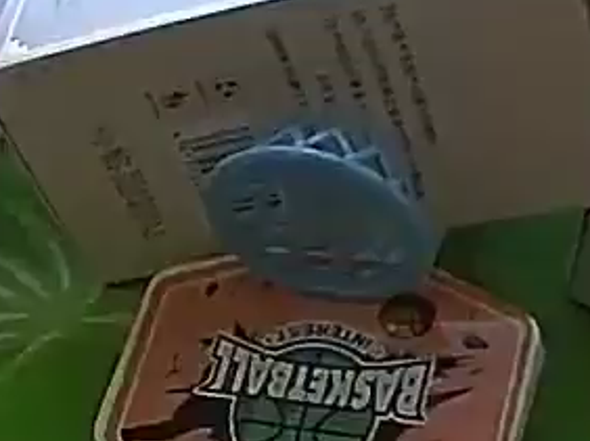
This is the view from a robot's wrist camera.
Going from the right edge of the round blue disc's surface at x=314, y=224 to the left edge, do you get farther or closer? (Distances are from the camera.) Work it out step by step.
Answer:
Normal (right, down, forward): x=-0.27, y=0.72, z=-0.64
Result: farther
